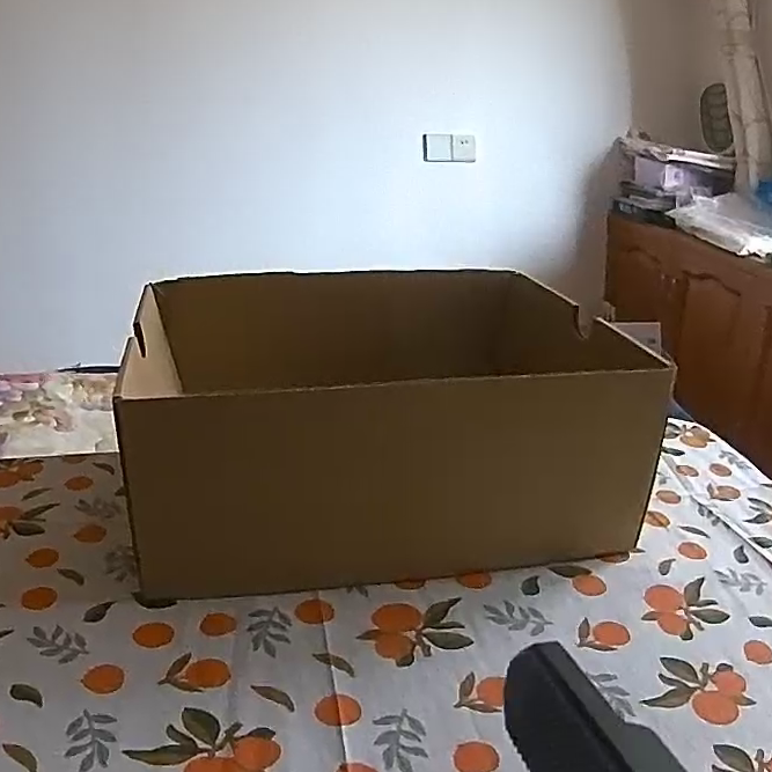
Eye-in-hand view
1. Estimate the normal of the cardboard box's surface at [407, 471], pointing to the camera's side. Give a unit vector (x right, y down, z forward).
x=0.25, y=0.41, z=-0.88
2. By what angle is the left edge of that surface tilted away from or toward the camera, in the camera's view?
Toward the camera by 18°.
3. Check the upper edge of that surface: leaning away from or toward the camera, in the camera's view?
Toward the camera.
